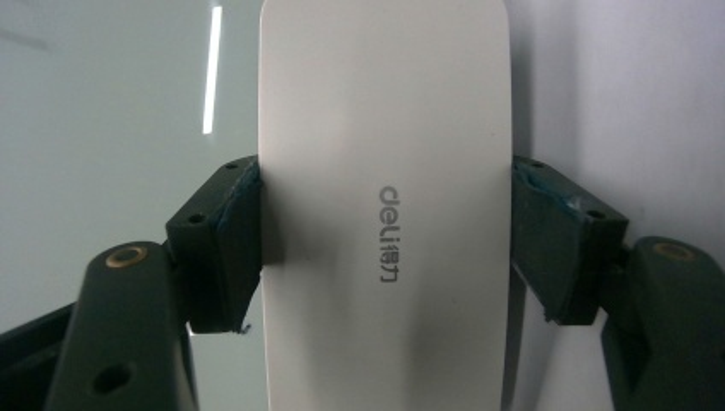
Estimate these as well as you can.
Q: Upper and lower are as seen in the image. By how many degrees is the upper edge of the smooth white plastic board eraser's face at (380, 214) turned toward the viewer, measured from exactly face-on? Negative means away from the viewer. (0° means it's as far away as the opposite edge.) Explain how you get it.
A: Normal (right, down, forward): x=-0.01, y=0.02, z=-1.00
Result: 3
